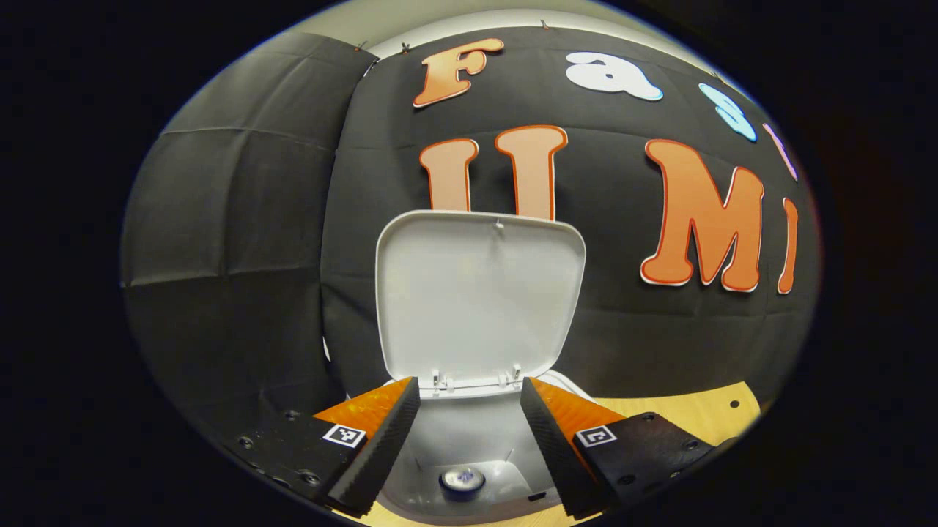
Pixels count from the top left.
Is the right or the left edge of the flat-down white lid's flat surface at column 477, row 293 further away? right
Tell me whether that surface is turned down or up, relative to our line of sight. down
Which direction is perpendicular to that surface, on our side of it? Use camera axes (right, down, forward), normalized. [0.24, 0.23, -0.94]
